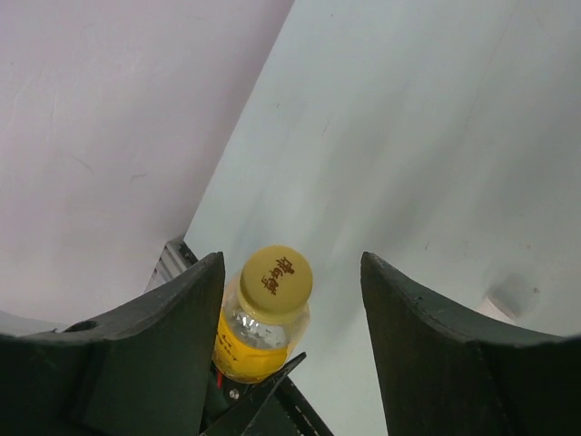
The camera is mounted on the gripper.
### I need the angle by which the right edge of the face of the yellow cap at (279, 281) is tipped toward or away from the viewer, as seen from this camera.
6 deg away from the viewer

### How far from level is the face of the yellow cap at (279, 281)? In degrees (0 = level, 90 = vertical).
52 deg

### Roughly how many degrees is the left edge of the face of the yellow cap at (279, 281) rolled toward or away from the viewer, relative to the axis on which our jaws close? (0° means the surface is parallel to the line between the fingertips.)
9 deg toward the viewer

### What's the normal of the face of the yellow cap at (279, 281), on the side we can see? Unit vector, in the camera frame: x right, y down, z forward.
x=0.13, y=-0.28, z=-0.95

